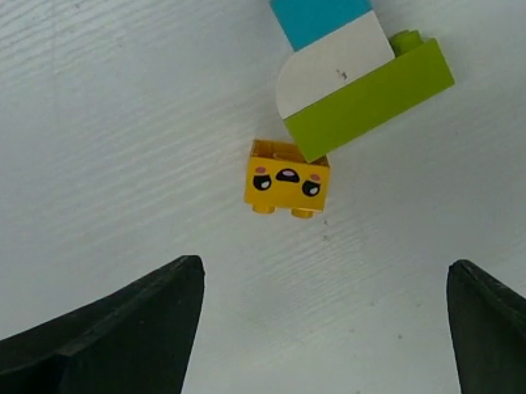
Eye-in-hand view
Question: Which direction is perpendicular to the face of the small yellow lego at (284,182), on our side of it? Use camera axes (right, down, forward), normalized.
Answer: [-0.05, 0.32, -0.95]

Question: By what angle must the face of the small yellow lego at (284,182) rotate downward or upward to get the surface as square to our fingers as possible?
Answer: Turn it 30 degrees down.

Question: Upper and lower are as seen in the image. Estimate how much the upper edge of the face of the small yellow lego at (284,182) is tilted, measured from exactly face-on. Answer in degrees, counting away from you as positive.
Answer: -17

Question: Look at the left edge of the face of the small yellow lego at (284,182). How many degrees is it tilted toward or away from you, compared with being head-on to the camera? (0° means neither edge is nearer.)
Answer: 0 degrees.

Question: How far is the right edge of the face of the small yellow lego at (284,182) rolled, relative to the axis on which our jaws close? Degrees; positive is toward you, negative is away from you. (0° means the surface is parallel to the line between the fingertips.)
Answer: -6

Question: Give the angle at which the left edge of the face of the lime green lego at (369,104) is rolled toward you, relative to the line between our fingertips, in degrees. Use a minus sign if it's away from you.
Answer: 6

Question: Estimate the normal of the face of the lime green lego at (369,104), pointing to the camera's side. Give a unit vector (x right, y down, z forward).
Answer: [-0.04, 0.31, -0.95]

